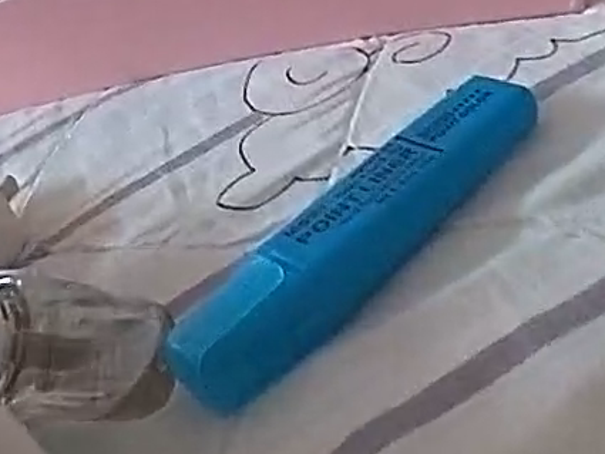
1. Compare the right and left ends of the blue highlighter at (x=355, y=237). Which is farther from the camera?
the right end
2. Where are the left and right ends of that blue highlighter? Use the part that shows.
(x=190, y=394) and (x=524, y=84)
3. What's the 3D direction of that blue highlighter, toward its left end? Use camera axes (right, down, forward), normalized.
x=-0.69, y=0.62, z=-0.38
